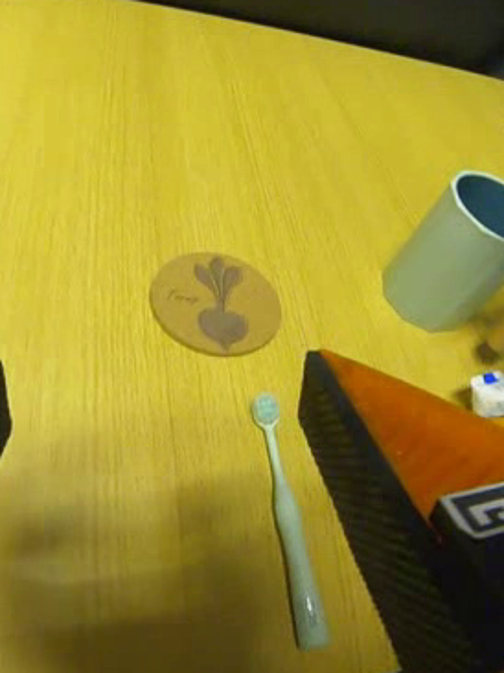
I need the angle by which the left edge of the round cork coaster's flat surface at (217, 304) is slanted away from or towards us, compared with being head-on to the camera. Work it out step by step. Normal (right, down, forward): (0.36, -0.49, -0.80)
Result: 22° towards
